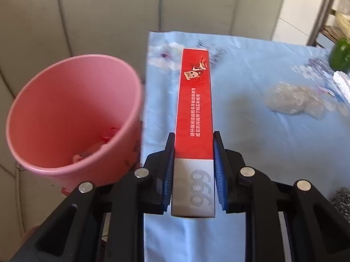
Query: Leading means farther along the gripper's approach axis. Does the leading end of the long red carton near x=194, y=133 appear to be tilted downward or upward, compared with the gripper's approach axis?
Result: Upward.
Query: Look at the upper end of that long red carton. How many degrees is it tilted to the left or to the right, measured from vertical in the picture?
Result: 0°.
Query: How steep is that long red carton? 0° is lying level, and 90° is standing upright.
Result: 8°.
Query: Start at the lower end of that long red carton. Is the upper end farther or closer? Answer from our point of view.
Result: Farther.
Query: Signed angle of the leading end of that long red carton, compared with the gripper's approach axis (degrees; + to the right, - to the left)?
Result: 1
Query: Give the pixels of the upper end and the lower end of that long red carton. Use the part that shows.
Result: x=195, y=48 and x=193, y=217
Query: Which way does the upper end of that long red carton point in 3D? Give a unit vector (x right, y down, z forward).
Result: [0.06, -0.90, 0.44]
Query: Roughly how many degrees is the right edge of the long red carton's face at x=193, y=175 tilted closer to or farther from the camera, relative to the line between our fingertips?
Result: 3° farther from the camera.
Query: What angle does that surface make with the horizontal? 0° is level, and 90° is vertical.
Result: 10°.
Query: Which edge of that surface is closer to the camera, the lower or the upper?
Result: The lower edge.
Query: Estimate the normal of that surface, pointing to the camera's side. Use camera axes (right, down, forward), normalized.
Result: [-0.03, -0.41, -0.91]
